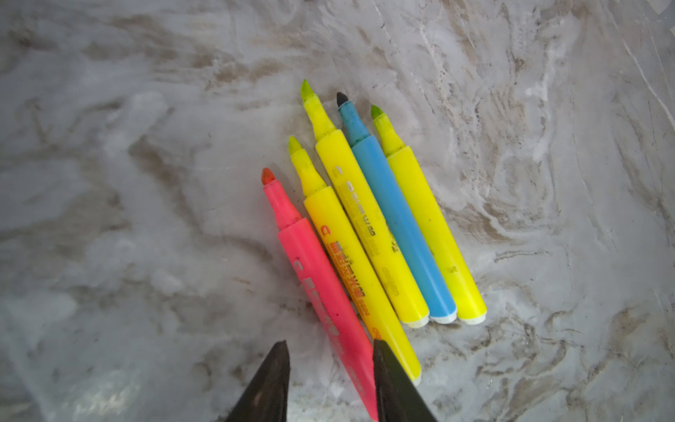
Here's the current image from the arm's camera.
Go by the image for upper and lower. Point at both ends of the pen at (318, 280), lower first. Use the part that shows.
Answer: (384, 414) and (264, 168)
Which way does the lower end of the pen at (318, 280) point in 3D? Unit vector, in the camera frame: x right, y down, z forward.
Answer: x=0.46, y=0.89, z=0.01
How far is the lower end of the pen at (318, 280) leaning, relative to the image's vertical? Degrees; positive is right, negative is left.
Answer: 26
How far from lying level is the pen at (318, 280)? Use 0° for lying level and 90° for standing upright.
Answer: 2 deg
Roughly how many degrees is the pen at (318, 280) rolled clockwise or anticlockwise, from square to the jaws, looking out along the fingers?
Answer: anticlockwise by 30 deg
